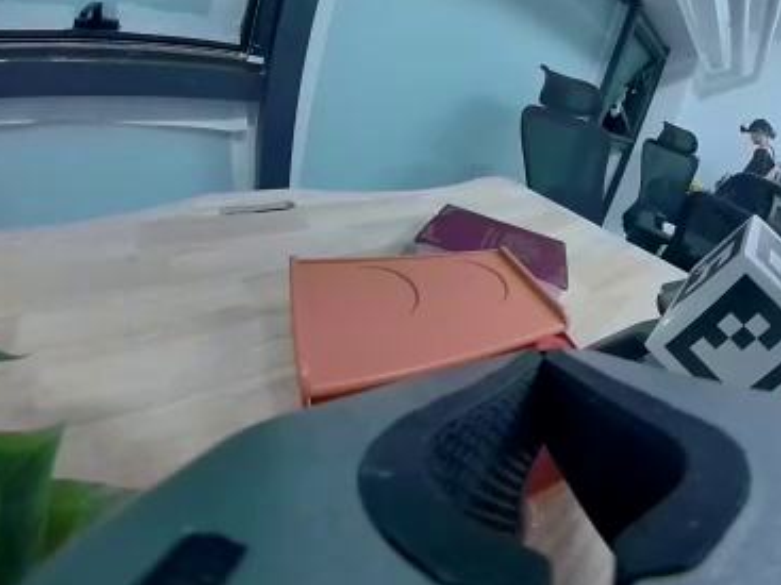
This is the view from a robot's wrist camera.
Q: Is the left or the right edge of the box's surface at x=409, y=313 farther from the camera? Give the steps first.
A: Normal (right, down, forward): x=0.12, y=-0.74, z=-0.67
Result: Right.
